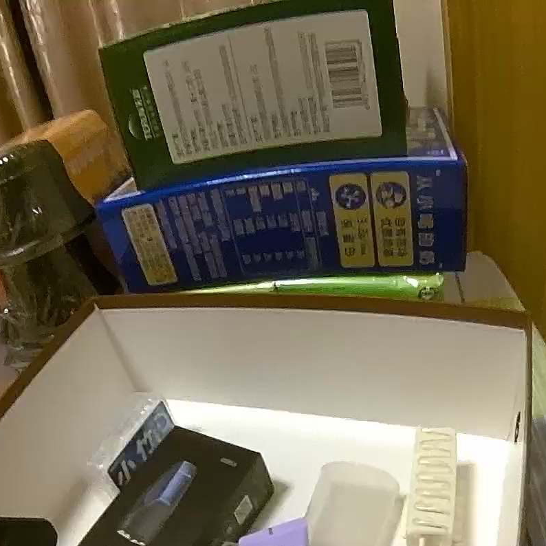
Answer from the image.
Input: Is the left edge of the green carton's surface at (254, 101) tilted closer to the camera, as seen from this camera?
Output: no
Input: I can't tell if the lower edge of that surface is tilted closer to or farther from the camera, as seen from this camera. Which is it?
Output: farther
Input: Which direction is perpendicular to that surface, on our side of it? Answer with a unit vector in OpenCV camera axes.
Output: (-0.18, 0.49, -0.85)
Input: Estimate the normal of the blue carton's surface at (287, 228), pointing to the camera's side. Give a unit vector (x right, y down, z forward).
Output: (-0.19, 0.49, -0.85)
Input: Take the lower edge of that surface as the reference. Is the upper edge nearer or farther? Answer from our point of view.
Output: nearer
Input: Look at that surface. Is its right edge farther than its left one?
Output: no
